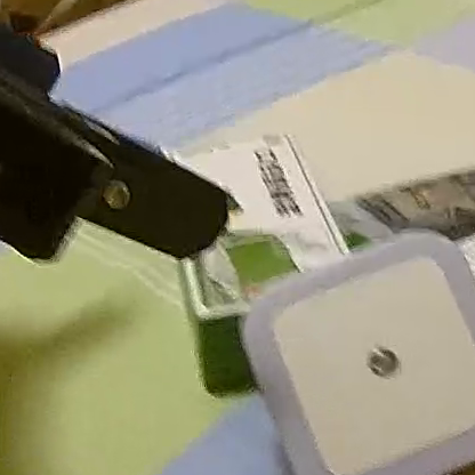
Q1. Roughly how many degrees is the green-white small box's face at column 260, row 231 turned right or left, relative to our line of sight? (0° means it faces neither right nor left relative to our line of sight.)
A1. 6 degrees left.

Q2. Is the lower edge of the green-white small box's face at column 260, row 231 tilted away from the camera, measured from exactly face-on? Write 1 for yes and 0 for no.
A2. 0

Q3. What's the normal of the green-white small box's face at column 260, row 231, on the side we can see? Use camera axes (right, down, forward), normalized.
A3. x=-0.07, y=-0.83, z=-0.55

